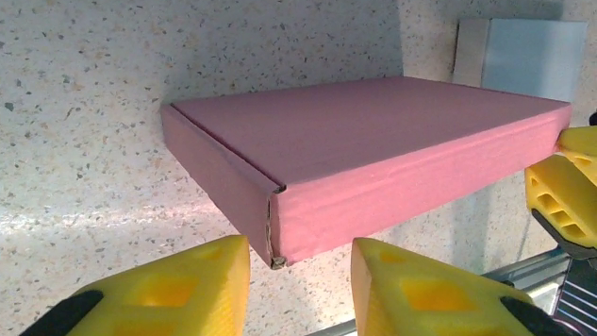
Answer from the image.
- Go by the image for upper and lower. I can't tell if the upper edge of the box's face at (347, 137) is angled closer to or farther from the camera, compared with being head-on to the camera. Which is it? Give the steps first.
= Normal (right, down, forward): [0.00, -0.92, -0.40]
Result: farther
